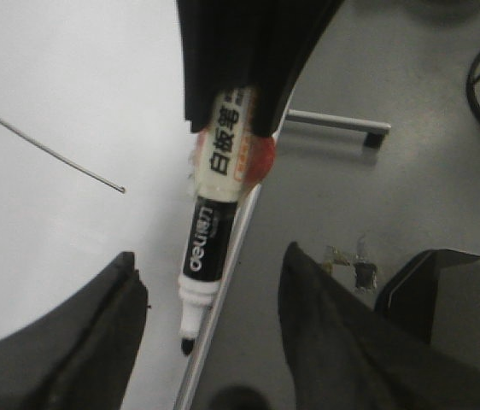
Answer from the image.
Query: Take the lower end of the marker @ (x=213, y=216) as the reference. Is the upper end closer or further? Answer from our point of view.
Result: Closer
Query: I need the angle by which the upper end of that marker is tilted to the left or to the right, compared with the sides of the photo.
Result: 12° right
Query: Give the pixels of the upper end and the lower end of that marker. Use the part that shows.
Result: (x=240, y=86) and (x=184, y=354)
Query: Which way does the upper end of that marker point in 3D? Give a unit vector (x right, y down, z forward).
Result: x=0.21, y=-0.95, z=-0.22
